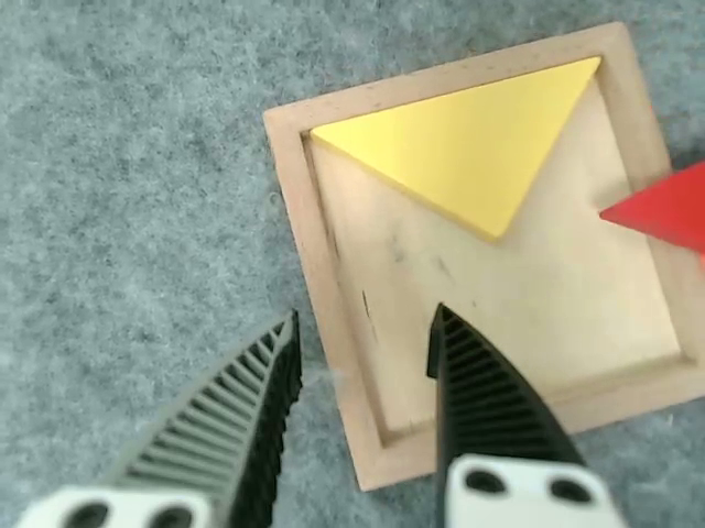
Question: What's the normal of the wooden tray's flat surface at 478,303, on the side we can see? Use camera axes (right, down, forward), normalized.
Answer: [0.02, -0.09, -1.00]

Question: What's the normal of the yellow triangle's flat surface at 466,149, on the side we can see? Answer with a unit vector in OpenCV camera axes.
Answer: [0.01, -0.09, -1.00]

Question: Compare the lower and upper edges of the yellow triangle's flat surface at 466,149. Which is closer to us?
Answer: lower

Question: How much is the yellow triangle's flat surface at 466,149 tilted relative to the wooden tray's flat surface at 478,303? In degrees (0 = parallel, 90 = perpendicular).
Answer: 1 deg

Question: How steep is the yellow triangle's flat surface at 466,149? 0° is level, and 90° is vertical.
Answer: 1 deg

